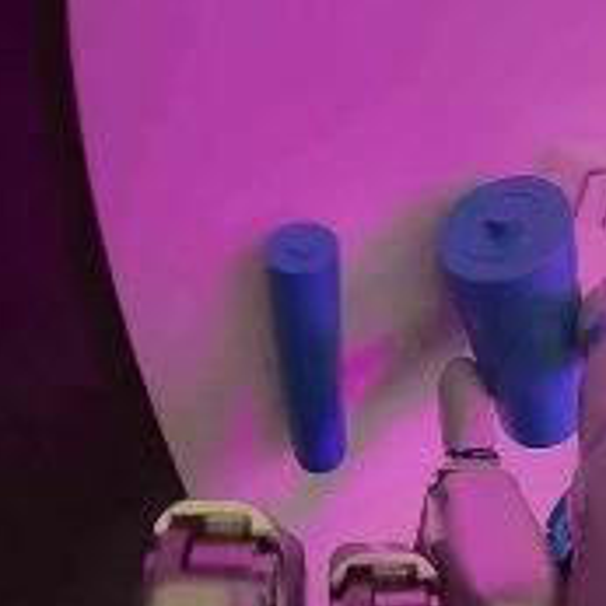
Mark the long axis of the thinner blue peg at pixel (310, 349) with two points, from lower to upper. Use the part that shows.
(323, 473) and (302, 222)

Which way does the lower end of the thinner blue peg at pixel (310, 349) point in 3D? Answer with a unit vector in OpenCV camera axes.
x=0.08, y=0.81, z=0.58

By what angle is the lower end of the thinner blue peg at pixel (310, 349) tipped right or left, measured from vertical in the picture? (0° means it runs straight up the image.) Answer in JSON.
{"direction": "right", "degrees": 5}

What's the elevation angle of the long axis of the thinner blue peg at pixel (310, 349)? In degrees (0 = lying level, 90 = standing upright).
1°

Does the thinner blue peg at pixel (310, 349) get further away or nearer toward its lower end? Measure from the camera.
Further away

